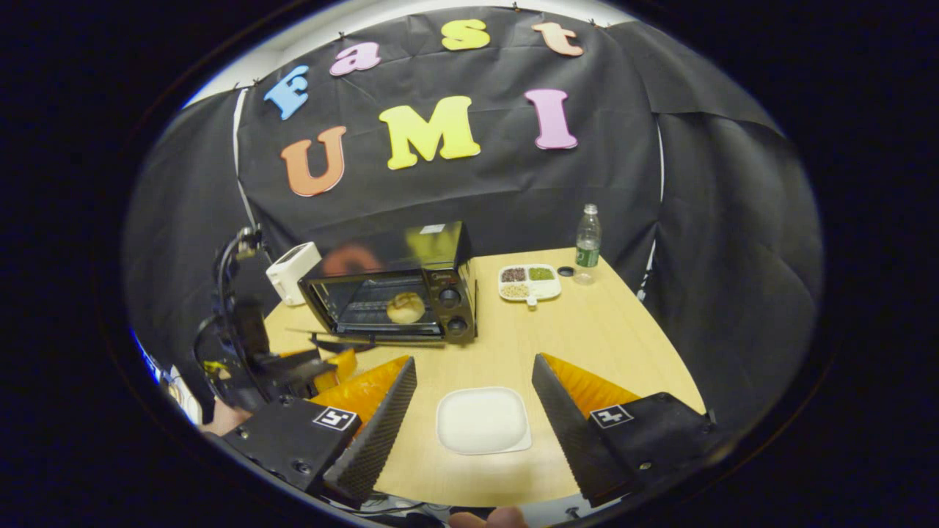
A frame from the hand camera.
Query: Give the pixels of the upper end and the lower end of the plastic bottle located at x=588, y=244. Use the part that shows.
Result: x=590, y=203 and x=582, y=284
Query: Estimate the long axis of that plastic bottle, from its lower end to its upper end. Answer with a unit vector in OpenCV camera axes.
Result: [-0.02, -0.96, -0.28]
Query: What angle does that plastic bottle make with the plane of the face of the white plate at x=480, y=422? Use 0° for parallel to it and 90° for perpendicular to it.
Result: 74 degrees
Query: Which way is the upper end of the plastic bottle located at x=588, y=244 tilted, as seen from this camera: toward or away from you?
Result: toward
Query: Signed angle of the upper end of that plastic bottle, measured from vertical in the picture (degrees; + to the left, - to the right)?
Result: -6
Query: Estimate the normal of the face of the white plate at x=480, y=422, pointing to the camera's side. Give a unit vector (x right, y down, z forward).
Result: [-0.15, -0.85, -0.51]
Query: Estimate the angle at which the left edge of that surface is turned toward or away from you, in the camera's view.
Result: 7 degrees away
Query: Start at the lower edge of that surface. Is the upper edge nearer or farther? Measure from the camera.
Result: farther
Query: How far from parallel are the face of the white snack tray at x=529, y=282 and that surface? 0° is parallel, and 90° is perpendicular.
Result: 3 degrees
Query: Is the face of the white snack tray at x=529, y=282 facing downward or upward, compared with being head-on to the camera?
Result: up
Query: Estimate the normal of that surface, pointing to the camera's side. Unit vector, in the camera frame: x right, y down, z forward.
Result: [-0.16, -0.82, -0.55]
